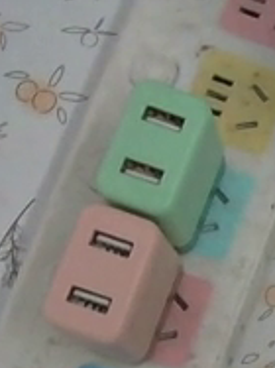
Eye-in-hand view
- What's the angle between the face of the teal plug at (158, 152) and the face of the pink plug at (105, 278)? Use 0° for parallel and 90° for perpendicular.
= 1°.
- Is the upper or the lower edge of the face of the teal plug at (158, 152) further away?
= Upper.
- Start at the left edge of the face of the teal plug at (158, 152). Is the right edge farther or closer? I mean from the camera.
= Closer.
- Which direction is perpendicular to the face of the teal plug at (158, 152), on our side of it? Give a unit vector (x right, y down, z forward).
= (-0.19, -0.35, -0.92)
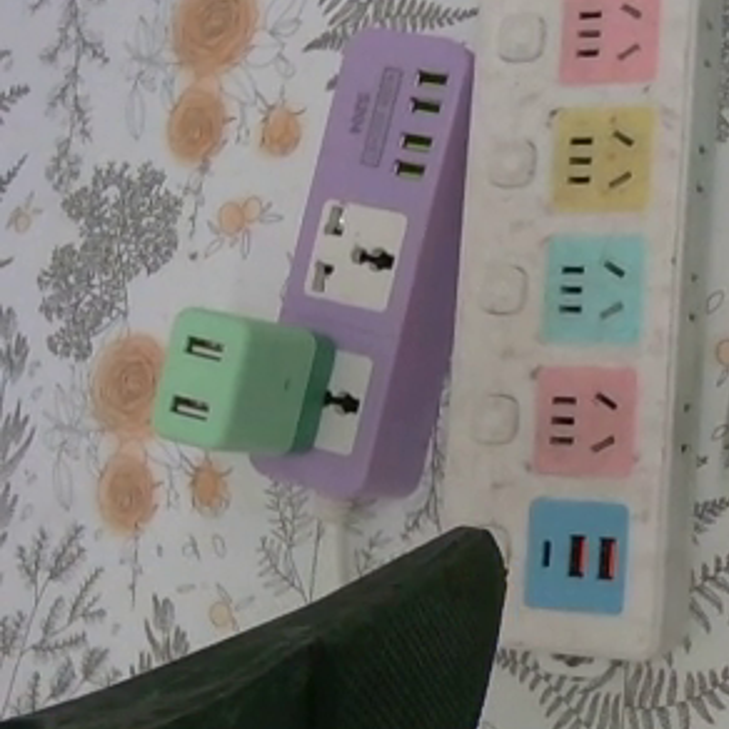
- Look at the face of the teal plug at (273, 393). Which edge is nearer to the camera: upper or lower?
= Upper.
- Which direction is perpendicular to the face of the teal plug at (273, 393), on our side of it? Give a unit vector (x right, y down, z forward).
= (0.82, 0.21, -0.53)
